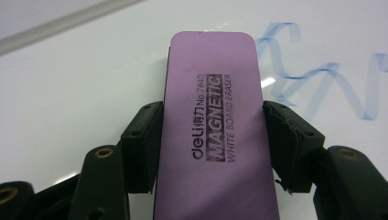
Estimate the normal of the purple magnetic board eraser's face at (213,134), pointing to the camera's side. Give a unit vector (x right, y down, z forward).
x=-0.01, y=-0.37, z=-0.93
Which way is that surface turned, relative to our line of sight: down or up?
Up.
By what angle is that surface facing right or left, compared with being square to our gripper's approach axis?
0°.
